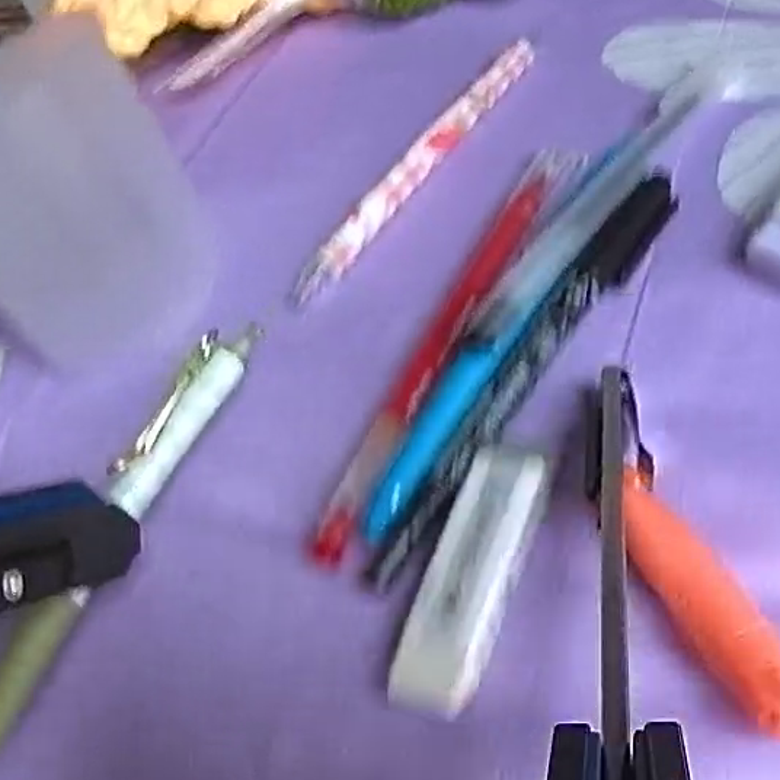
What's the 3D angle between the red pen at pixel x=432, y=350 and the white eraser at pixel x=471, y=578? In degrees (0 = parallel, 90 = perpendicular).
5°

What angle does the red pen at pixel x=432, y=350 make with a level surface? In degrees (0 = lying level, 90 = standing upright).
0°

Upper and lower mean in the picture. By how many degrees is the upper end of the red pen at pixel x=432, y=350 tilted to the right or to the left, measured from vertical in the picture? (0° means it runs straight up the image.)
31° to the right

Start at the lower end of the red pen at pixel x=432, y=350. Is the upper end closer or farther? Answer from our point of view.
farther

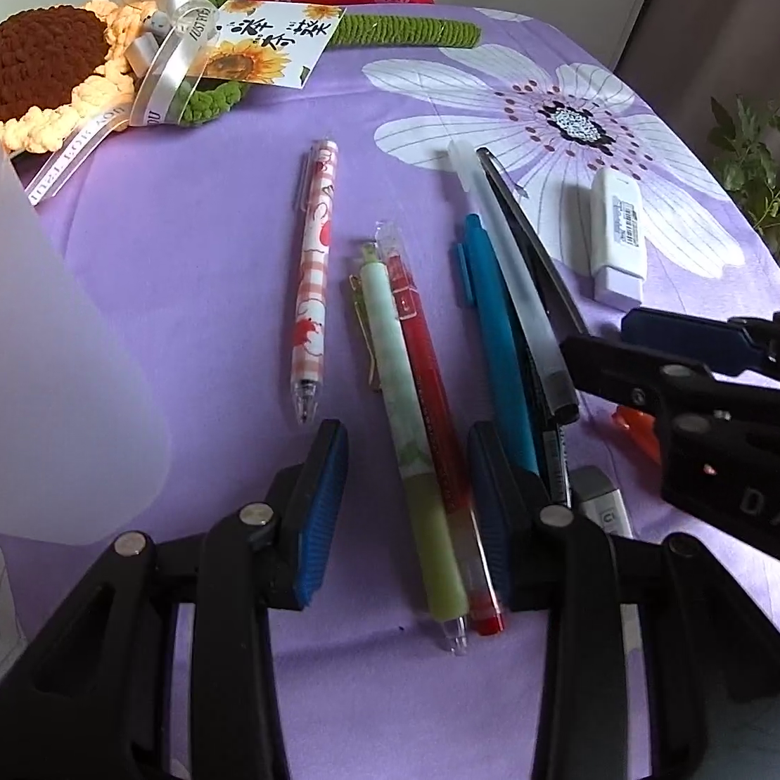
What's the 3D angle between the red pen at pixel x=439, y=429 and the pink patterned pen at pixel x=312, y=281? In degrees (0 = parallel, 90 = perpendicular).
8°

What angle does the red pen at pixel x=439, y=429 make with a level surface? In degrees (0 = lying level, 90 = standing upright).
0°

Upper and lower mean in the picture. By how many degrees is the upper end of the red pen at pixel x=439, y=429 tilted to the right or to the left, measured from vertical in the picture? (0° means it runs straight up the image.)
14° to the left

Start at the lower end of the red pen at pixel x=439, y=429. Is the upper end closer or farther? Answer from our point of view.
farther

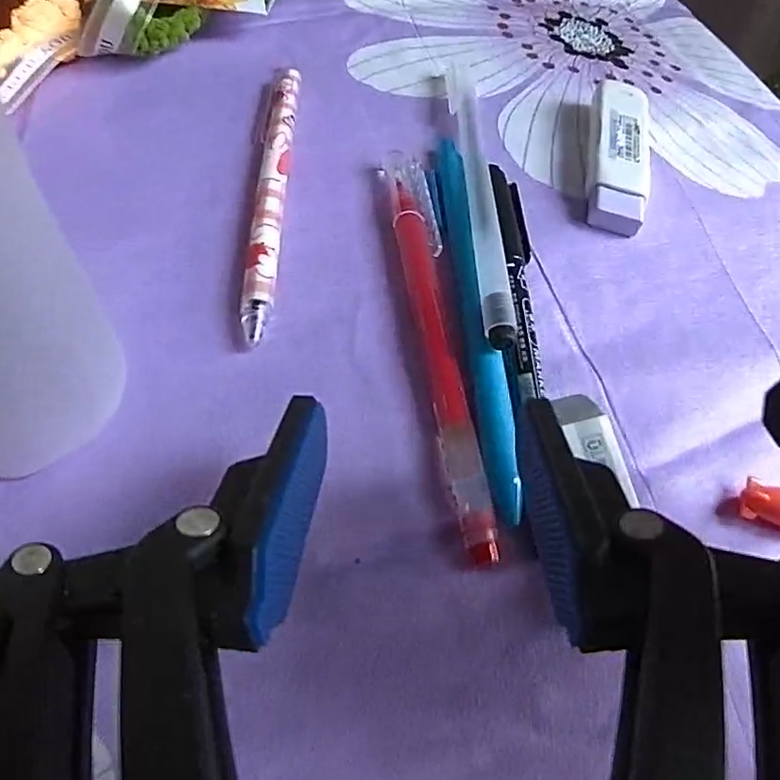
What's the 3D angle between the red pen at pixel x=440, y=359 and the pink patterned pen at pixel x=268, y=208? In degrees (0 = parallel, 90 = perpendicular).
6°

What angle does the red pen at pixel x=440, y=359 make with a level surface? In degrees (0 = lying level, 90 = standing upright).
0°

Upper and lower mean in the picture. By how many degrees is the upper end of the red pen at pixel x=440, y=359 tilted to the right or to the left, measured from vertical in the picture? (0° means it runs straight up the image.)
12° to the left

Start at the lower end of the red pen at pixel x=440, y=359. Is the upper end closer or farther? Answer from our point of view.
farther

